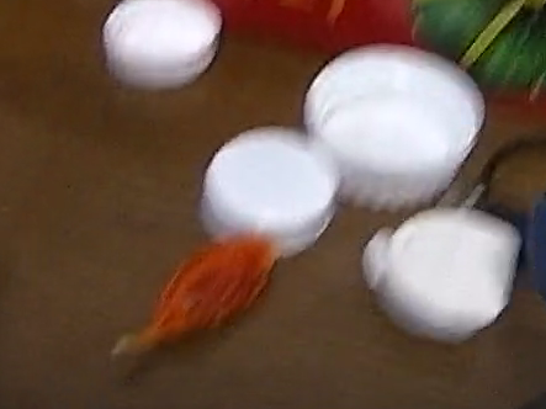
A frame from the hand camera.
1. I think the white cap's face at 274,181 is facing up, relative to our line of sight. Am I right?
Yes.
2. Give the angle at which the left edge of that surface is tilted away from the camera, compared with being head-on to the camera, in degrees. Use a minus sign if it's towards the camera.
-5
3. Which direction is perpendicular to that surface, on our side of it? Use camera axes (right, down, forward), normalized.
x=0.06, y=-0.61, z=-0.79
